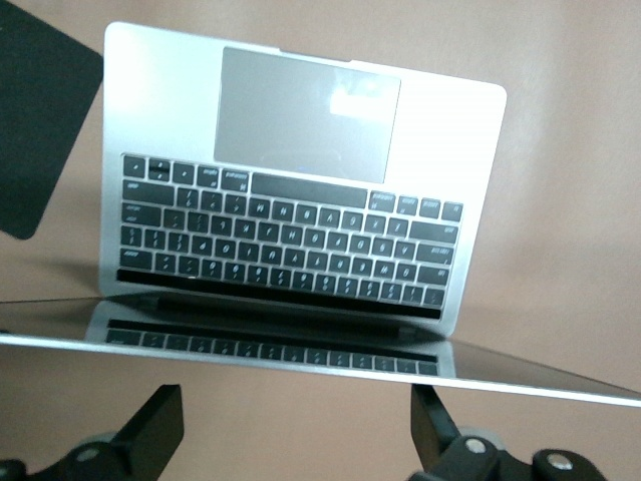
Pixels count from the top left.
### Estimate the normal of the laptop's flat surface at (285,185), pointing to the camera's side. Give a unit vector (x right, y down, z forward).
(0.04, 0.19, -0.98)

